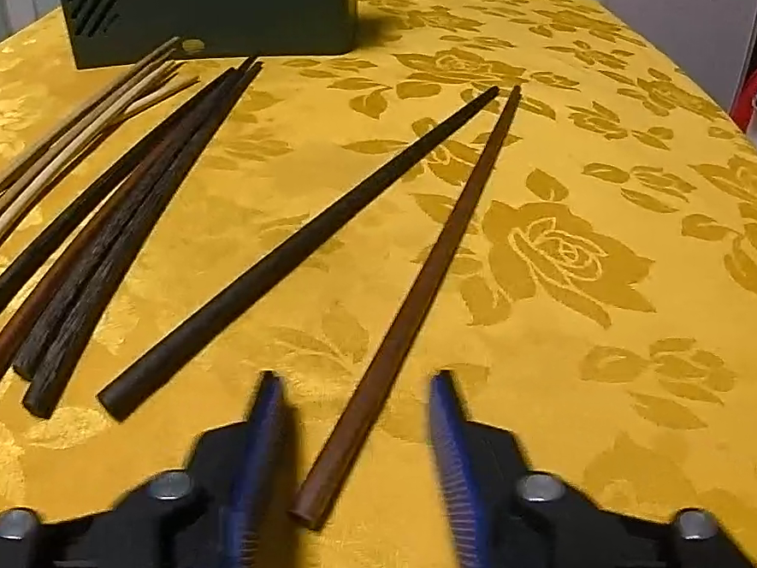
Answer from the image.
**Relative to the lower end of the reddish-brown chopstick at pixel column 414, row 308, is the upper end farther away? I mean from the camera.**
yes

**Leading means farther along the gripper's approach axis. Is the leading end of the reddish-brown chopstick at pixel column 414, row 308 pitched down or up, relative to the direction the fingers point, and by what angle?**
up by 27°

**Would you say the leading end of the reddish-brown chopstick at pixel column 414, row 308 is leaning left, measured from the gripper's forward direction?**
no

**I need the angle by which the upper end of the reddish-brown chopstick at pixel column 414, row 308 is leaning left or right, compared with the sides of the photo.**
right by 27°

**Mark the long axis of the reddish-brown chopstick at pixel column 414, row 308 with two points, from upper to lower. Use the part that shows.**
column 520, row 86 and column 299, row 524

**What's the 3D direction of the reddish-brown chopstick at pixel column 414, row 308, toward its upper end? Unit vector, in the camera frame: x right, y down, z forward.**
[0.38, -0.63, 0.67]

